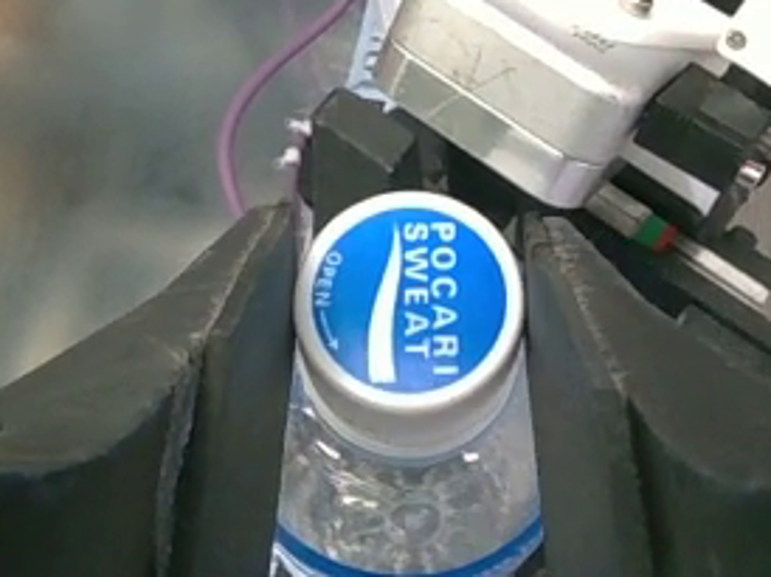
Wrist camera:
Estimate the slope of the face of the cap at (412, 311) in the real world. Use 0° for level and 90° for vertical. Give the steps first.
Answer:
Normal (right, down, forward): [-0.01, -0.29, -0.96]
Up: [-0.07, -0.35, -0.93]
Result: 5°
